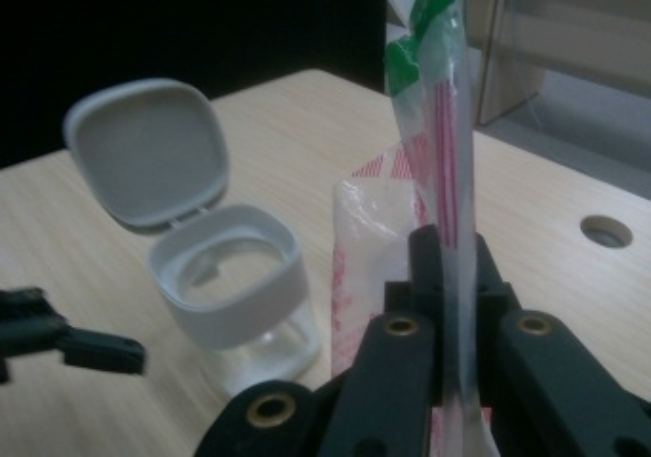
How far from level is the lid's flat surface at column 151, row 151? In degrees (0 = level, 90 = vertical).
89 deg

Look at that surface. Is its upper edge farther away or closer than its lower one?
closer

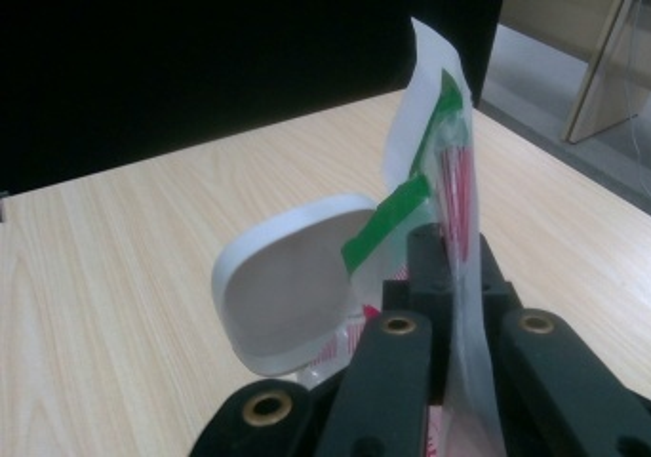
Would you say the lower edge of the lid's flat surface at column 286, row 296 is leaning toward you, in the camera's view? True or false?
false

